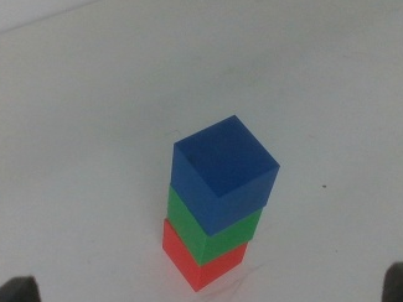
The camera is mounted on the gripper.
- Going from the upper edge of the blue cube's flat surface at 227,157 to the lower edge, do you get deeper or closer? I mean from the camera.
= Closer
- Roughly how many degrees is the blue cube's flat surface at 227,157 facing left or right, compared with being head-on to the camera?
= 7 degrees right
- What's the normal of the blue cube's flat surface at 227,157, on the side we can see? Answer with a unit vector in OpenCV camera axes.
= x=0.06, y=-0.57, z=-0.82
